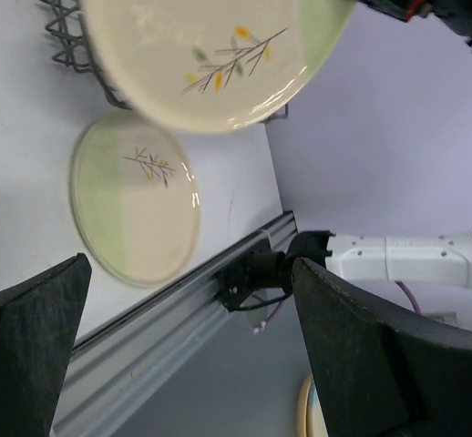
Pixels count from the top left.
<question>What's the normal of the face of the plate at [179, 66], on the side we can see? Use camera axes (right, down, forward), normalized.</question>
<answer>[0.63, 0.59, -0.51]</answer>
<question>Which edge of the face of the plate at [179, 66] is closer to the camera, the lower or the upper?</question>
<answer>upper</answer>
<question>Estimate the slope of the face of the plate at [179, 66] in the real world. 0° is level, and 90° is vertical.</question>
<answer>45°</answer>
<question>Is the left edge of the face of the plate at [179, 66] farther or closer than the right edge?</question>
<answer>closer</answer>
